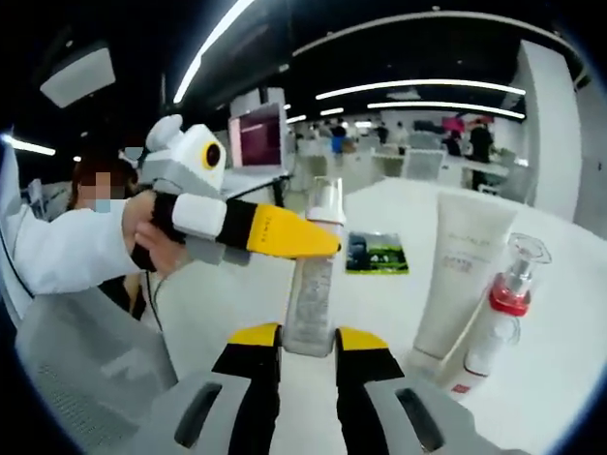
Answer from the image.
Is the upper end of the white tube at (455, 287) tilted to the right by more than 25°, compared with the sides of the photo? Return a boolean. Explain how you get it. Ends: upper (471, 197); lower (420, 372)
Result: false
